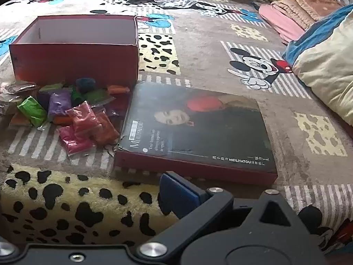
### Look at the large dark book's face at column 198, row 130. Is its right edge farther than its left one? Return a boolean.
True

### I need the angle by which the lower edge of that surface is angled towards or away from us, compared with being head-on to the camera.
Towards by 48°

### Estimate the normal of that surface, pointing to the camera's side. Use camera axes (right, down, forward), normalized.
x=0.19, y=-0.71, z=-0.68

